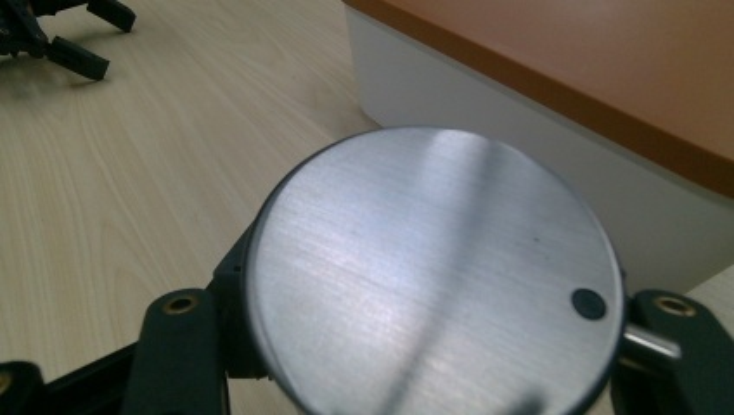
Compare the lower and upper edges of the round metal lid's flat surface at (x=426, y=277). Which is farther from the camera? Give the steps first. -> Normal (right, down, forward): x=0.03, y=-0.56, z=-0.83
Result: upper
